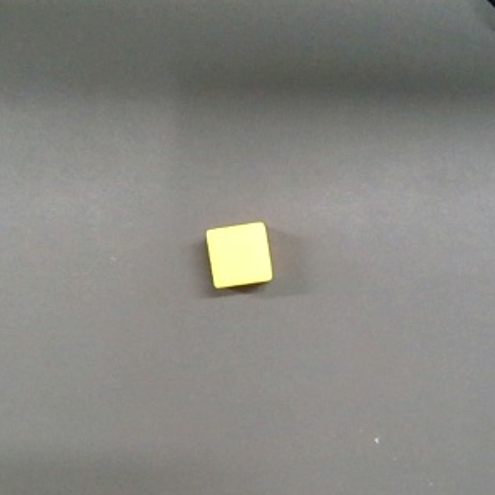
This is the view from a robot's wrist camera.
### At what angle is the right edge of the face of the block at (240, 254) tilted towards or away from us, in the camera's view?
2° towards

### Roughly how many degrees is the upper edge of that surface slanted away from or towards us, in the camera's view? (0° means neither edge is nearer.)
5° away

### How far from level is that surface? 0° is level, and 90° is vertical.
4°

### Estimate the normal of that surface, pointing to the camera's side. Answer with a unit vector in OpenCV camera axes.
x=-0.02, y=-0.10, z=-0.99

